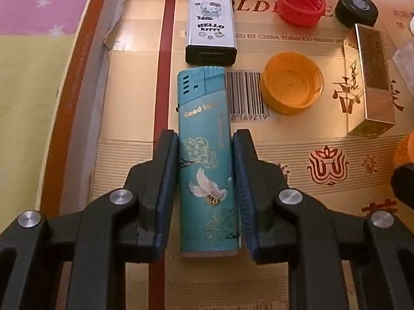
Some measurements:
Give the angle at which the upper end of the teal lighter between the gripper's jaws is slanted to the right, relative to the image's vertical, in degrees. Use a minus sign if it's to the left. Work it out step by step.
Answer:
Ends: upper x=199, y=65; lower x=211, y=257
Result: -4
